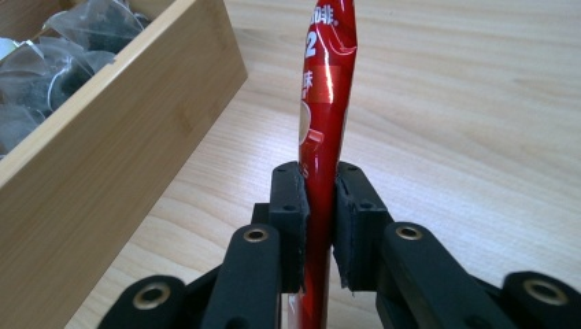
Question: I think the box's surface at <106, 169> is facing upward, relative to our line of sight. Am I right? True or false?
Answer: false

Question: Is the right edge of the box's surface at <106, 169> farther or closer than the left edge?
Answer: farther

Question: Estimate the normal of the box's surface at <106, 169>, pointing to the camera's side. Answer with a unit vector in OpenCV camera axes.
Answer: (0.89, 0.28, -0.35)

